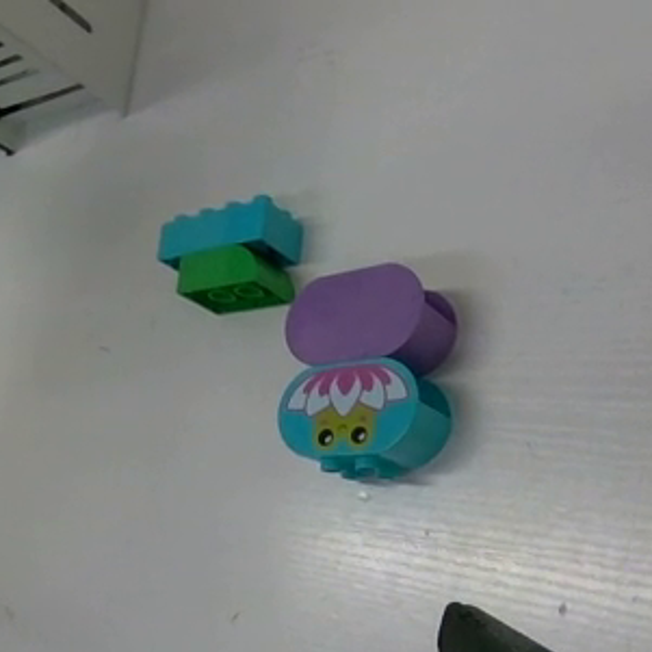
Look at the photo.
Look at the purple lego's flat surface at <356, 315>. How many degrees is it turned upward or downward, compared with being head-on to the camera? 24° up
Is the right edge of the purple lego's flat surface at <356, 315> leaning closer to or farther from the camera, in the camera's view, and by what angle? 32° closer
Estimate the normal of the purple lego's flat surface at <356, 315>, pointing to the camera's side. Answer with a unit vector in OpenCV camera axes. (-0.52, -0.34, -0.78)
